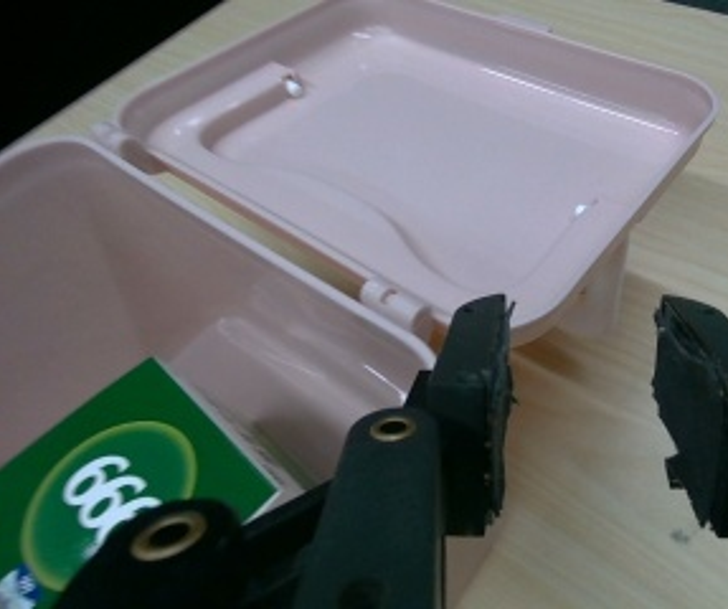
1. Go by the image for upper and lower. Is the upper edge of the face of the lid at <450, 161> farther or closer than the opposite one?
Farther
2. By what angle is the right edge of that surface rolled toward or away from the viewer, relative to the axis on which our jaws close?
Toward by 3 deg
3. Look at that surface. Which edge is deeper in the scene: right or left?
Left
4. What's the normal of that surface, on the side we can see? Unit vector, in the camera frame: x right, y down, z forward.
x=-0.28, y=-0.58, z=-0.76
